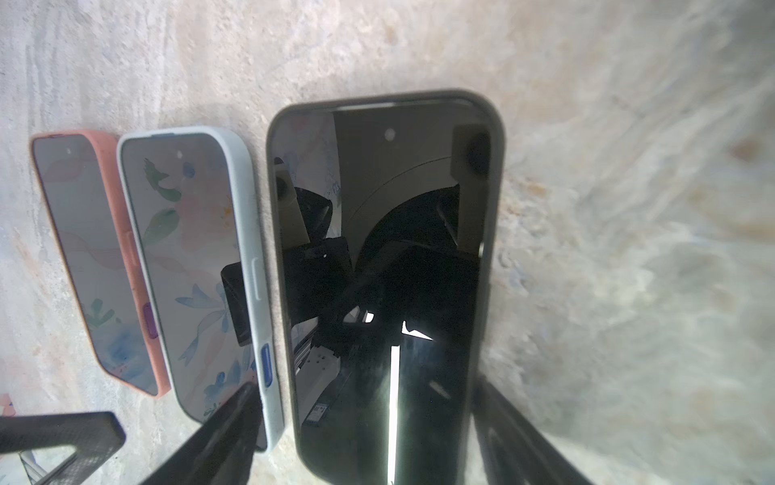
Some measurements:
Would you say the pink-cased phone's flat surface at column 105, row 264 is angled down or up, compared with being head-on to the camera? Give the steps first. Normal (right, down, forward): [-0.32, 0.26, -0.91]
Result: down
